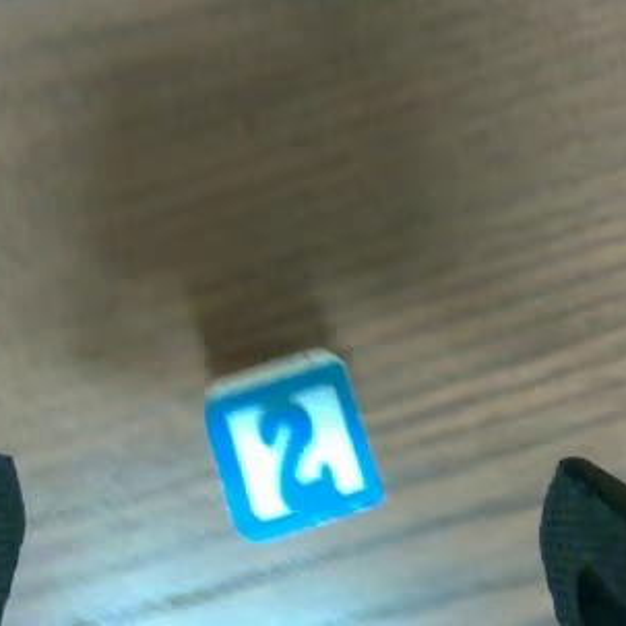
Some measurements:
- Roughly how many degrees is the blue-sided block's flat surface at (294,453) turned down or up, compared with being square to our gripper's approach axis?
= Up by 31°
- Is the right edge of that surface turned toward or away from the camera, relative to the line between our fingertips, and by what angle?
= Away from the camera by 2°
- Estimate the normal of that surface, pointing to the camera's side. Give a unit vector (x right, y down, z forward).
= (0.10, 0.00, -0.99)
